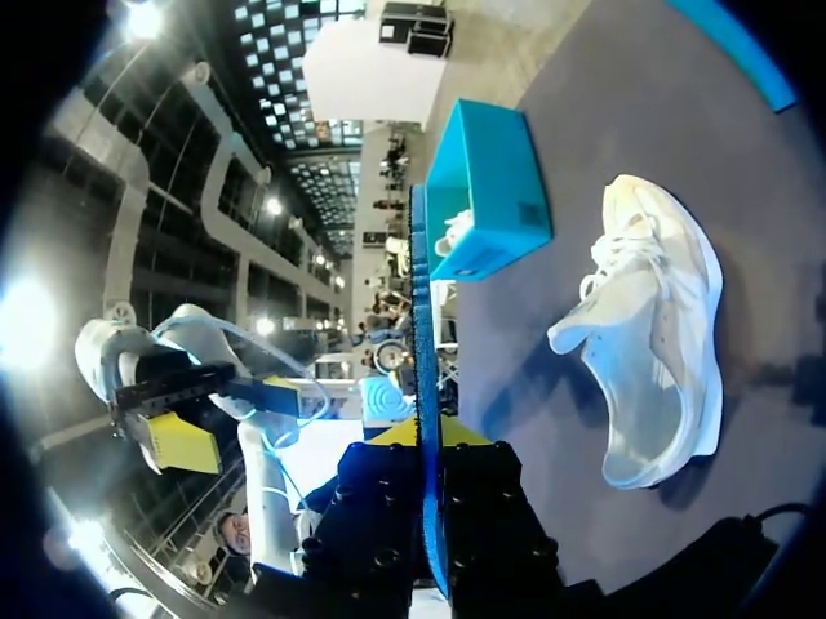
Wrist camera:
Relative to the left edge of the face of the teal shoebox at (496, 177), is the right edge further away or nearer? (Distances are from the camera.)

further away

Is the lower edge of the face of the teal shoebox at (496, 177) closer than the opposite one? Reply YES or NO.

YES

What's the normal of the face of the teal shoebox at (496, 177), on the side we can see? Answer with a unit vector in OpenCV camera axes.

x=0.12, y=-0.10, z=-0.99

